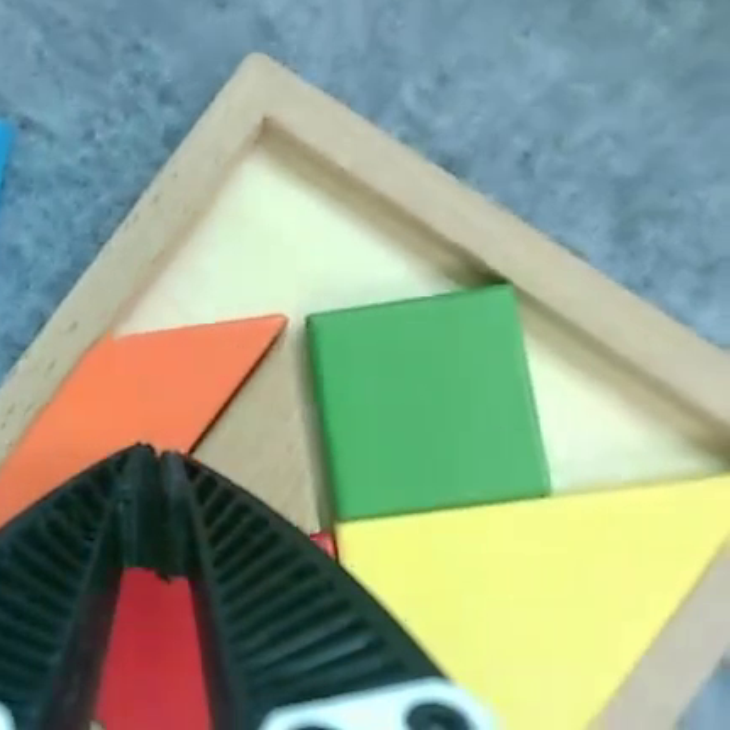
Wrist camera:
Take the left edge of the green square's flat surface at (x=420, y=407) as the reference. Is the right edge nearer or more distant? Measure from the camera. more distant
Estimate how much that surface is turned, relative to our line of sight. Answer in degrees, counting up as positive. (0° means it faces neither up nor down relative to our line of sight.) 1
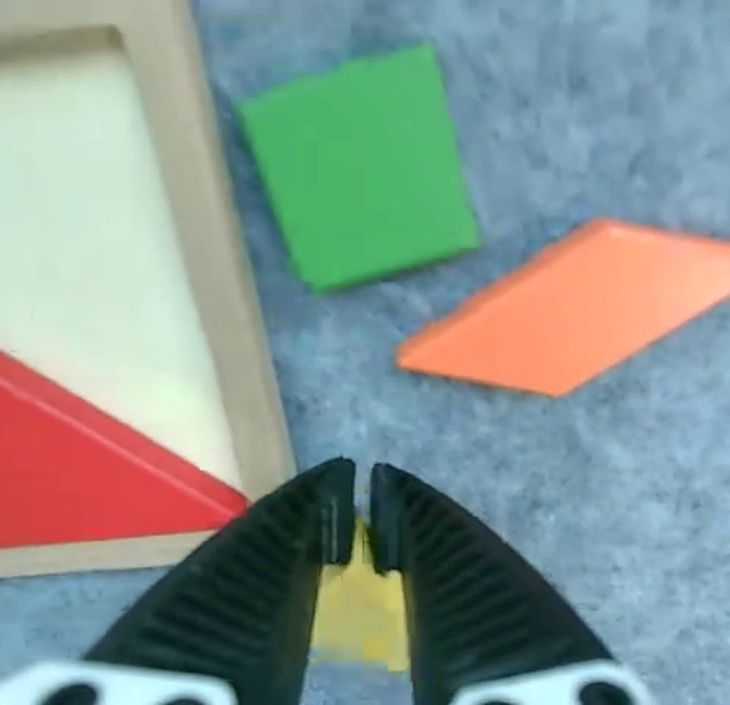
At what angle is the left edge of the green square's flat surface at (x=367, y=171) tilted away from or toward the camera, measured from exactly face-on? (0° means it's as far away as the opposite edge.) 3° away from the camera
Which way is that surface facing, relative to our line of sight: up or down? down
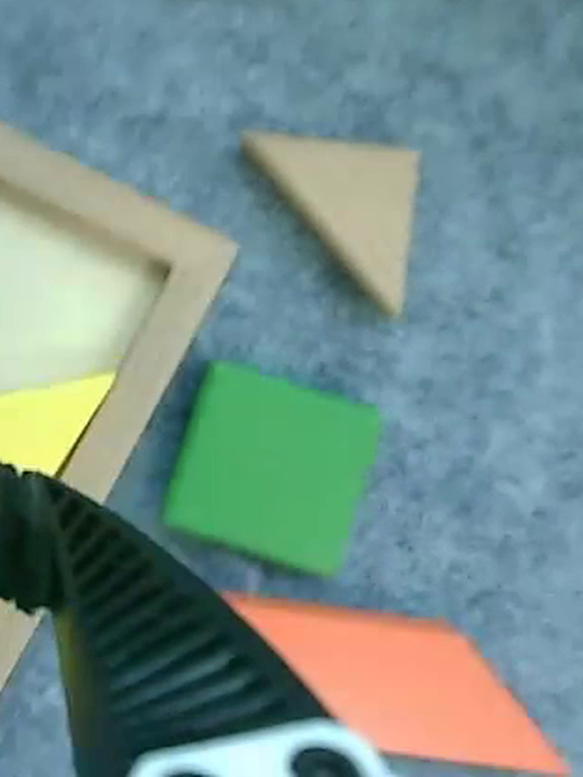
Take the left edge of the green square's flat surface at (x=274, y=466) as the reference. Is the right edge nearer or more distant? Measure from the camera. more distant
